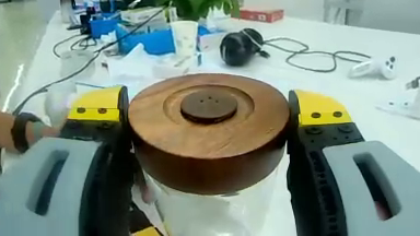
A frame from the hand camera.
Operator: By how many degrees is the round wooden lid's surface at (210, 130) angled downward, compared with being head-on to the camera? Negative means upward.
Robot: -47
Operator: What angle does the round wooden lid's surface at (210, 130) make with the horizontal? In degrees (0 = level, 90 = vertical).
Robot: 4°.
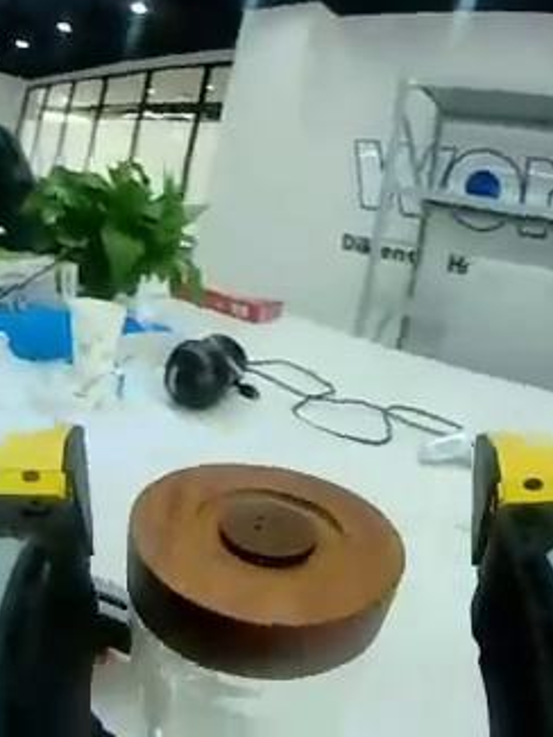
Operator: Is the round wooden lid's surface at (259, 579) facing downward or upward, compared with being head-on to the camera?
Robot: Up.
